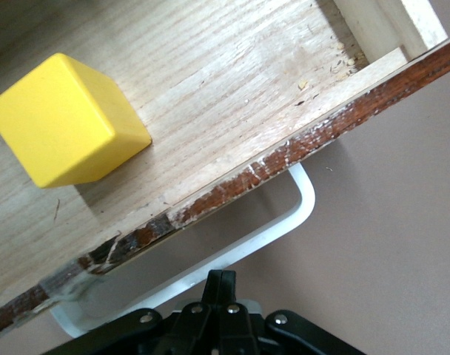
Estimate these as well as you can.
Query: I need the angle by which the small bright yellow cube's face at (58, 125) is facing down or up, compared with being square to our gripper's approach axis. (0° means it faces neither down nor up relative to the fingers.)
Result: 0°.
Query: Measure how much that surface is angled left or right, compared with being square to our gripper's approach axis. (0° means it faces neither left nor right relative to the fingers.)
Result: Left by 3°.
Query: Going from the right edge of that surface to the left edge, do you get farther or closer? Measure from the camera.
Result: Farther.
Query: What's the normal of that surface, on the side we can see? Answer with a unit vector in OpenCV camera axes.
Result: x=-0.11, y=0.08, z=-0.99
